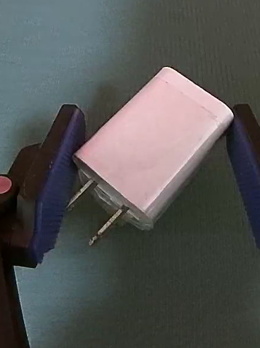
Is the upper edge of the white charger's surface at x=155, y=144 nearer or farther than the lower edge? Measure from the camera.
Farther
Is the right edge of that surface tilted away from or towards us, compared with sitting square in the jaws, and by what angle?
2 degrees away from us
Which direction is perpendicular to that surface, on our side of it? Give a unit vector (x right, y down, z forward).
[-0.02, -0.27, -0.96]
